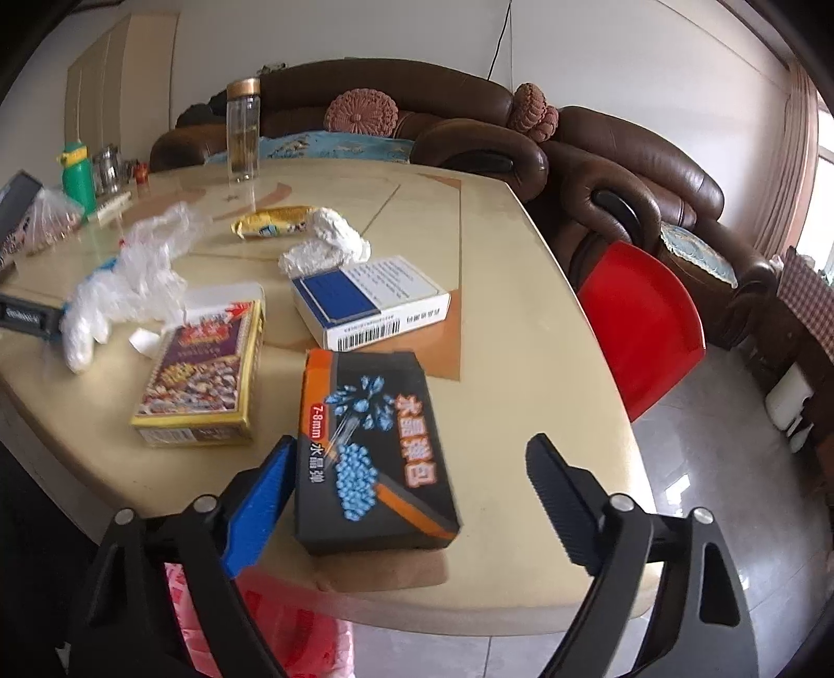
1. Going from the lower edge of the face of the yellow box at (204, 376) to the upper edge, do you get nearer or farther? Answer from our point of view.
farther
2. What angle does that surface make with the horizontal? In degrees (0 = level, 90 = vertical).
1°
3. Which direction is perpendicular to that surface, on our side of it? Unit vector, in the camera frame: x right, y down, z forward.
x=0.14, y=-0.76, z=-0.63
